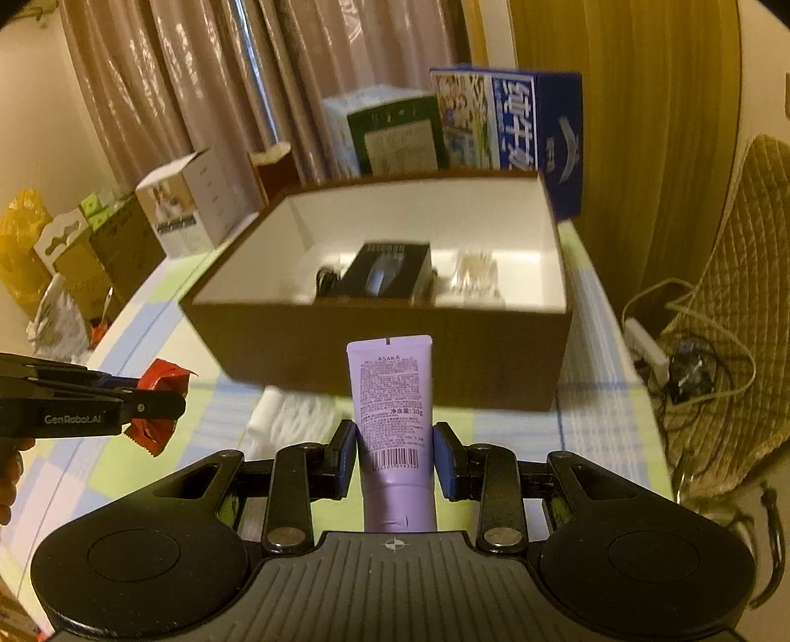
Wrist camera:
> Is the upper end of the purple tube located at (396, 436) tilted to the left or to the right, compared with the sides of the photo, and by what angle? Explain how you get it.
Ends: upper (390, 337); lower (401, 534)
Result: 3° left
